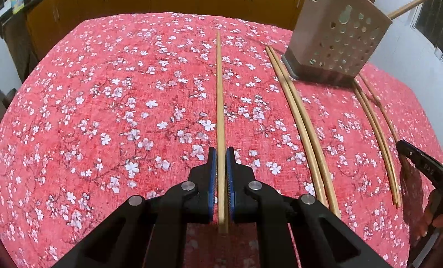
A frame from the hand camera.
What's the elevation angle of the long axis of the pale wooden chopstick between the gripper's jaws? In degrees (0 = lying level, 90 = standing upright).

4 degrees

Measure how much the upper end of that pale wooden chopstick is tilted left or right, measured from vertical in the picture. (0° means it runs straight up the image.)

1 degree left

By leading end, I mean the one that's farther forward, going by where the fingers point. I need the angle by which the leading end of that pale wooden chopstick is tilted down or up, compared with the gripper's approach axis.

32 degrees up

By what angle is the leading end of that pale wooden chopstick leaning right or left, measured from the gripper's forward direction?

1 degree left

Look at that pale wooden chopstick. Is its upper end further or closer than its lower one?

further

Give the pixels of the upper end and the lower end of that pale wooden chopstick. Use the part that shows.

(218, 31) and (223, 233)

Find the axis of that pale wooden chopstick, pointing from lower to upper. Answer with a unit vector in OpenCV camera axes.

[-0.02, -0.82, 0.57]

